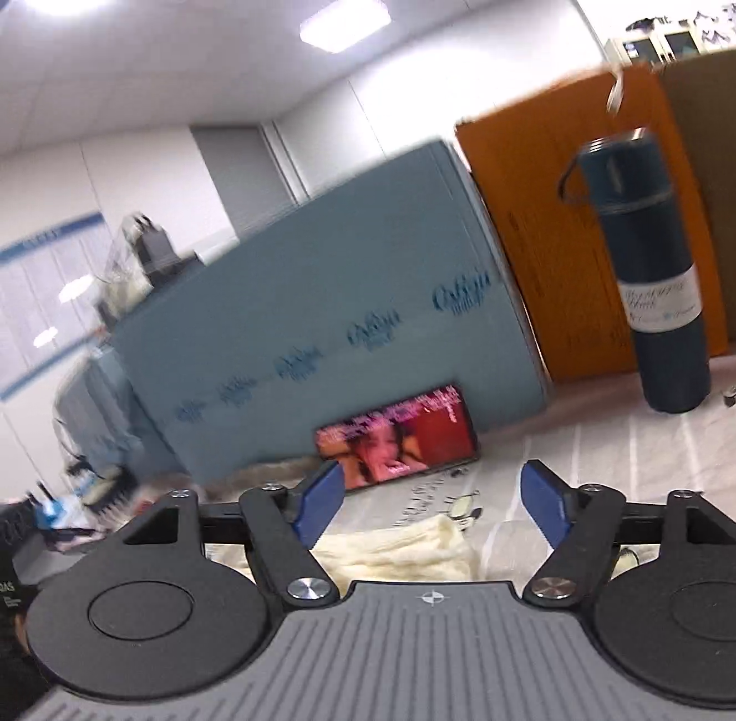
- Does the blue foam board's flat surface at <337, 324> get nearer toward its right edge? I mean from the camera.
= yes
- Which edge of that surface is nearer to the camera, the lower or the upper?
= the upper edge
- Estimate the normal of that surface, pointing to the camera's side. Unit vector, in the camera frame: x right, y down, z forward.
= x=-0.24, y=0.42, z=-0.87
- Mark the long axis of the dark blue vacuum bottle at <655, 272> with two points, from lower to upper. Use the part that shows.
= <683, 413> and <609, 136>
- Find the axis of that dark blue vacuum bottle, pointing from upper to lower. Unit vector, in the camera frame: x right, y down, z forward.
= x=0.47, y=0.85, z=0.25
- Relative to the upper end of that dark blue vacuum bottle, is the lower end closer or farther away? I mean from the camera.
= farther away
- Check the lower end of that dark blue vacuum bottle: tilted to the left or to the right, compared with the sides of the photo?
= to the right
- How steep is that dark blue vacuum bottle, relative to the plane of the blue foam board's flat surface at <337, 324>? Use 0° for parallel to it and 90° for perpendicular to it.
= 1°
